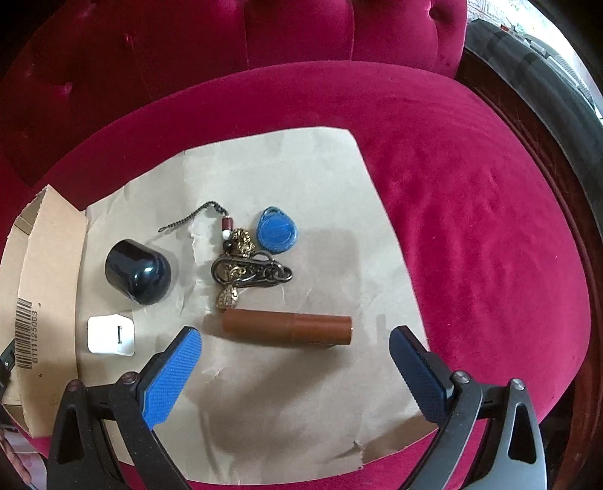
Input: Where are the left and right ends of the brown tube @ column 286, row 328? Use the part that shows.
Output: column 221, row 322 and column 352, row 330
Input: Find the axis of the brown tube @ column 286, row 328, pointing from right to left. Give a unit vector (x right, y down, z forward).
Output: (-1.00, -0.01, 0.09)
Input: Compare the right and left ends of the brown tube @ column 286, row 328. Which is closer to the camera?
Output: The right end
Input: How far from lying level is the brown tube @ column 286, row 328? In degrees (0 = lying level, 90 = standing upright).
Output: 4 deg
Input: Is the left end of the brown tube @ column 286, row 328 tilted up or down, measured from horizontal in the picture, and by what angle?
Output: Up by 3 deg
